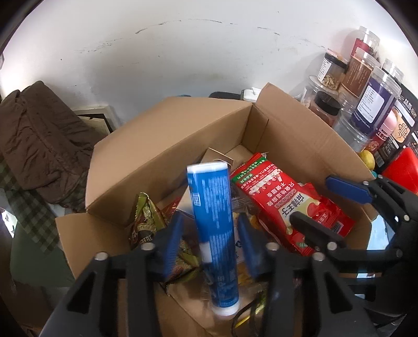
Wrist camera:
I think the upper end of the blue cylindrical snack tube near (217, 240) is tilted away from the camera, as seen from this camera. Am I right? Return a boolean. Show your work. Ends: upper (205, 162); lower (228, 315)
Axis, lower to upper (right, down, forward): x=-0.14, y=-0.99, z=-0.07
Result: false
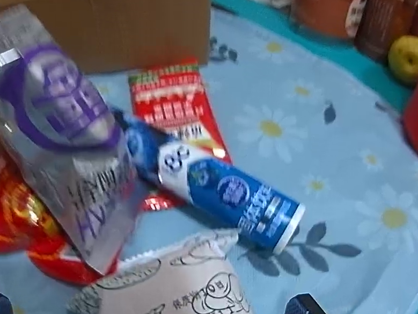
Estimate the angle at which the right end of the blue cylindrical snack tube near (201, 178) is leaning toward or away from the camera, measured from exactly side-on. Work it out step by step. Ends: right (293, 235); left (107, 124)
Axis, left to right (right, down, forward): x=0.84, y=0.47, z=-0.29
Result: toward the camera by 18°
